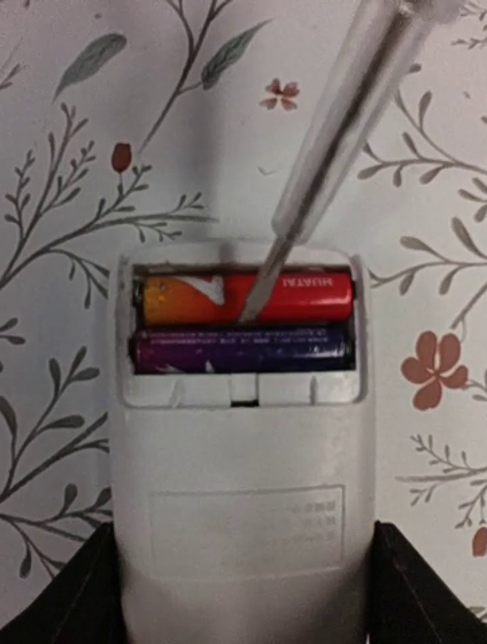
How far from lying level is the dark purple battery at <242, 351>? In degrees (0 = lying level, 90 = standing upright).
2°
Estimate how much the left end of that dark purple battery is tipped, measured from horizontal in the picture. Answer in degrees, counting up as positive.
0
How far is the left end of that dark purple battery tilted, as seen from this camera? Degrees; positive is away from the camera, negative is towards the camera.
-3
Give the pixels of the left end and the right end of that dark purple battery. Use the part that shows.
<132, 349> and <352, 351>
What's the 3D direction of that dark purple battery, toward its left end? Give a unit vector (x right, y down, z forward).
(-1.00, -0.01, -0.06)
